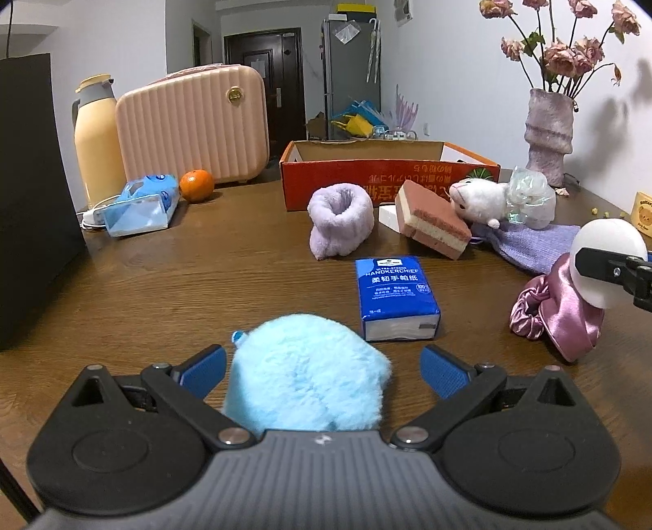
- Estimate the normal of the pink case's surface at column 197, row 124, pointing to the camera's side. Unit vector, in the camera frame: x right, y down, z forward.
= (0.13, 0.50, -0.85)
